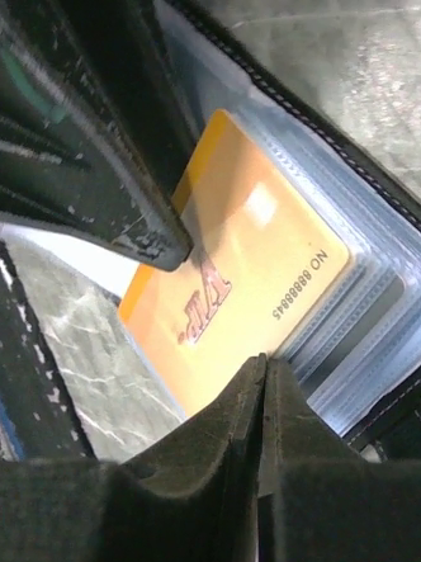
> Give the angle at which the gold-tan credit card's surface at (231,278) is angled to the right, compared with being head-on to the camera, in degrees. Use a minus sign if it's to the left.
-39
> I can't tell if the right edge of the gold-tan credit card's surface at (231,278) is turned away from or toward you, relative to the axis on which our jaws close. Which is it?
toward me
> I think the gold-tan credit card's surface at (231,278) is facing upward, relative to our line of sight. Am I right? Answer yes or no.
no
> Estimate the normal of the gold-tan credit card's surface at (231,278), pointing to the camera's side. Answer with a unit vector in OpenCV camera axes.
[-0.64, 0.18, -0.74]
